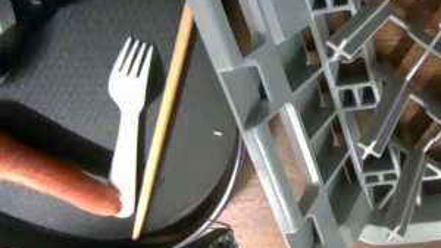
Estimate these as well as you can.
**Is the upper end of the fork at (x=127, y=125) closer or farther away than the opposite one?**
closer

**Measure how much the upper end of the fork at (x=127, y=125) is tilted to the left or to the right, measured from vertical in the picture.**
3 deg to the right

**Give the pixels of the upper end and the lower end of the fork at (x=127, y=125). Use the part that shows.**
(x=132, y=37) and (x=123, y=216)

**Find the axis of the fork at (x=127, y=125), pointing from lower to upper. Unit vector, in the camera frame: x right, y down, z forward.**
[0.10, -0.80, -0.59]

